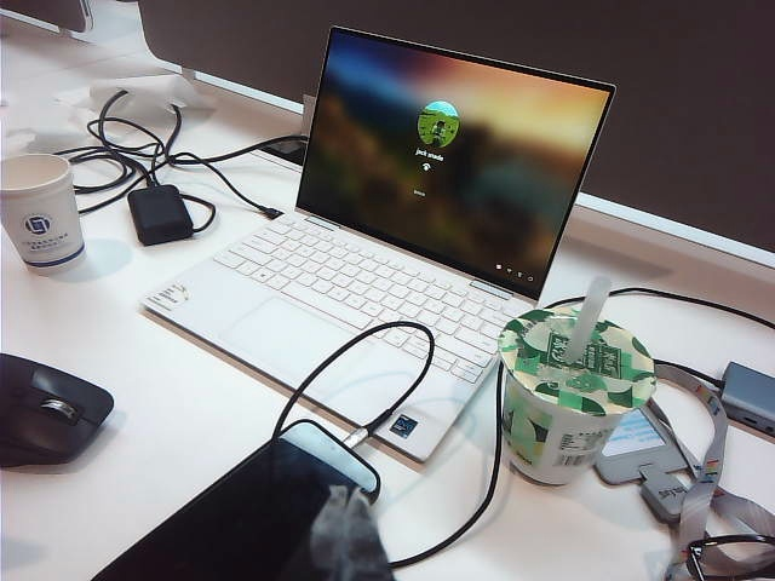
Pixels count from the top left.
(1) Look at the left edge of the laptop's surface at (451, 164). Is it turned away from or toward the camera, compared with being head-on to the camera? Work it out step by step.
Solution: Normal (right, down, forward): (-0.50, 0.18, -0.85)
Result: Away
